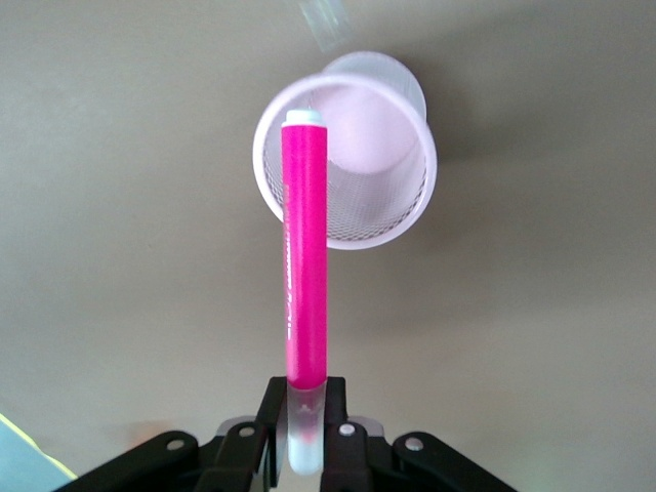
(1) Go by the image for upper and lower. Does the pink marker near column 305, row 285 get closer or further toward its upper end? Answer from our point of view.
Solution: closer
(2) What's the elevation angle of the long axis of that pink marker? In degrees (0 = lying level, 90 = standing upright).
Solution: 22 deg
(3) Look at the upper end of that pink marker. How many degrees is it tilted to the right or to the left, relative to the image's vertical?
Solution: 1 deg to the left
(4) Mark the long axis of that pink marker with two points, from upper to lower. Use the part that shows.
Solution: column 302, row 110 and column 308, row 474
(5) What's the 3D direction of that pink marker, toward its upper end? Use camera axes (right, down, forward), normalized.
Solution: [0.00, -0.98, -0.21]
